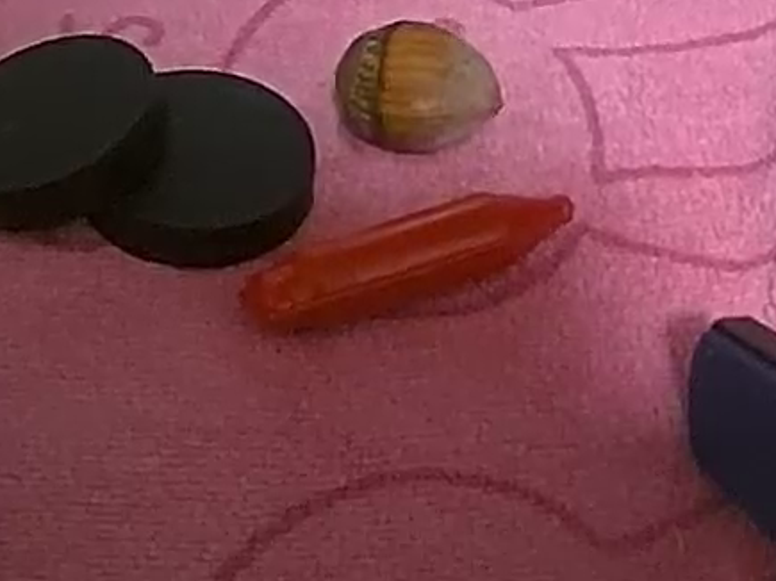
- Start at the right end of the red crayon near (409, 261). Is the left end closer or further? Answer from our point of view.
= closer
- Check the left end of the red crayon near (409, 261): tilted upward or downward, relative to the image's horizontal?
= downward
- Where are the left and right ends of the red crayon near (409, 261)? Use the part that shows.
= (244, 316) and (573, 204)
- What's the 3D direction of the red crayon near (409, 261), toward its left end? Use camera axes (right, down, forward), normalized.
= (-0.90, 0.31, -0.31)
